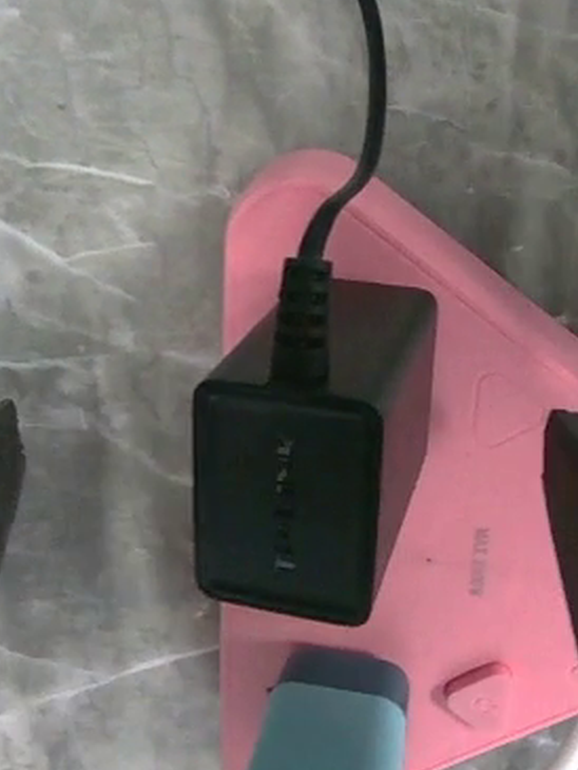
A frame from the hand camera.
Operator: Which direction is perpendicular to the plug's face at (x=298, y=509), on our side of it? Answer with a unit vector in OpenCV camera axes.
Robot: (-0.22, 0.44, -0.87)
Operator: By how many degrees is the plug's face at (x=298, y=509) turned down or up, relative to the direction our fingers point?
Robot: up by 28°
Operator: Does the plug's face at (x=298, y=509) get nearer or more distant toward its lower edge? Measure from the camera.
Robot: more distant
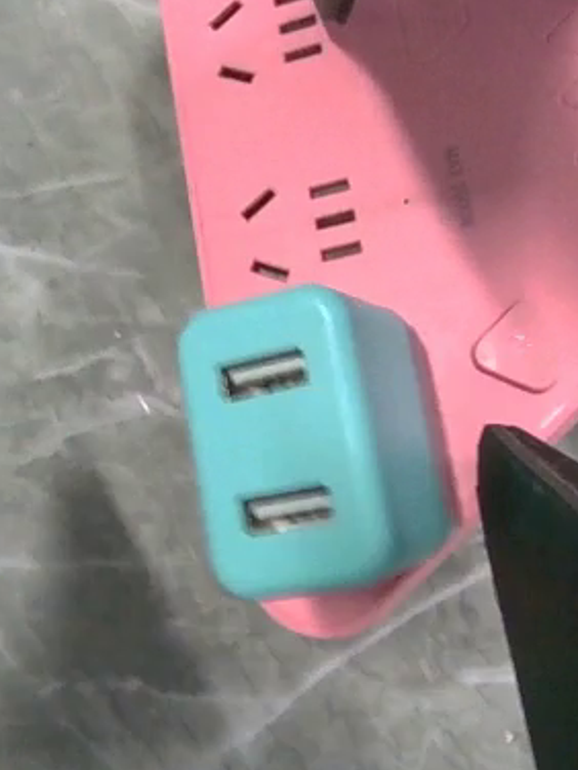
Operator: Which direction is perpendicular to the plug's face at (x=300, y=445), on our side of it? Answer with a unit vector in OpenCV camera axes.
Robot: (-0.22, 0.01, -0.98)
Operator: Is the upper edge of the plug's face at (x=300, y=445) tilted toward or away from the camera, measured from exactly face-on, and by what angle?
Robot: toward by 4°
